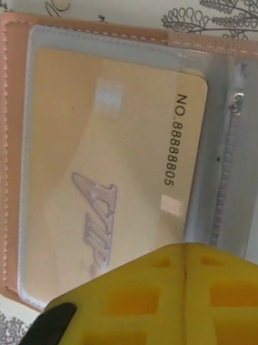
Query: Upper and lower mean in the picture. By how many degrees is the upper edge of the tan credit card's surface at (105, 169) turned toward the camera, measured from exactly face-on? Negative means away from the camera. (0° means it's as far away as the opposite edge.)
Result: 18
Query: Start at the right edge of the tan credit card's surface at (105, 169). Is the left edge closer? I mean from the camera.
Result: No
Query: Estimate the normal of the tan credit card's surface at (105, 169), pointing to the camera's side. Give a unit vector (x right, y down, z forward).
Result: (-0.50, 0.26, -0.82)
